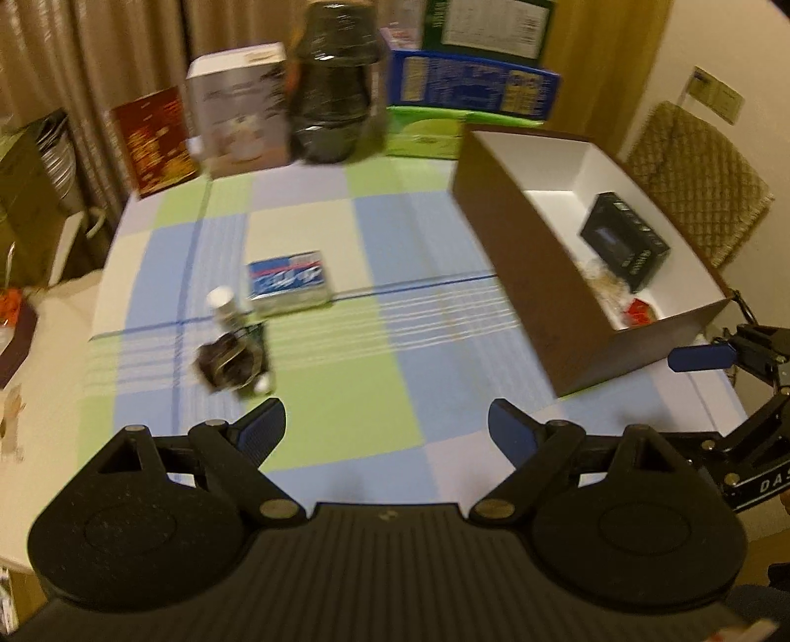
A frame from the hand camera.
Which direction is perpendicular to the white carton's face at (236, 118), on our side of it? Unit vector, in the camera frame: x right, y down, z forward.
x=0.31, y=0.79, z=-0.52

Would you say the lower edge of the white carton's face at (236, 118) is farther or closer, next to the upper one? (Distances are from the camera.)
Farther.

